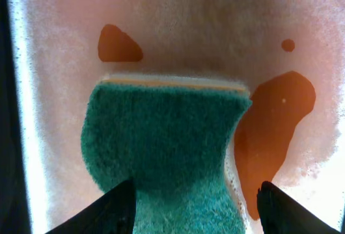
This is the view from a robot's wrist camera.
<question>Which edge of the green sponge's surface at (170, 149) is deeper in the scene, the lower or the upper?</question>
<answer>Lower.</answer>
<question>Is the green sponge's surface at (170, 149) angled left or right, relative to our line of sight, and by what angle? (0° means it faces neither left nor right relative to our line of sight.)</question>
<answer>6 degrees left.</answer>
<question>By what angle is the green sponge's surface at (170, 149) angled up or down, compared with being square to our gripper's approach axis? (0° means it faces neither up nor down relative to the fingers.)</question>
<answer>13 degrees up.</answer>
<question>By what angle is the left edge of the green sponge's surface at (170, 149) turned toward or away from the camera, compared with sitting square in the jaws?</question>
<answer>2 degrees toward.</answer>
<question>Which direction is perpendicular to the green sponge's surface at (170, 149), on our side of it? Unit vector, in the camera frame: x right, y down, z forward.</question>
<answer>x=-0.08, y=0.23, z=-0.97</answer>
